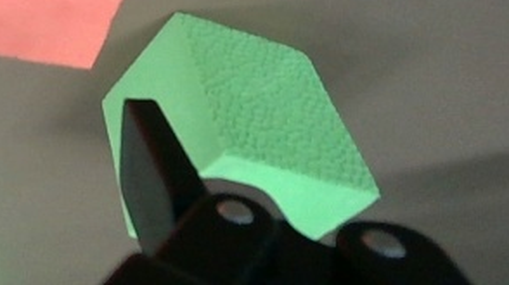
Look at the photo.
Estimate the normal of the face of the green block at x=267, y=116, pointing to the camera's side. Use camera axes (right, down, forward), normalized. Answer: (0.59, -0.54, -0.60)
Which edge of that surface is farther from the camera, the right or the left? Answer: right
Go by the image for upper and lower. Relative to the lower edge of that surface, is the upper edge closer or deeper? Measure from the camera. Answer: deeper
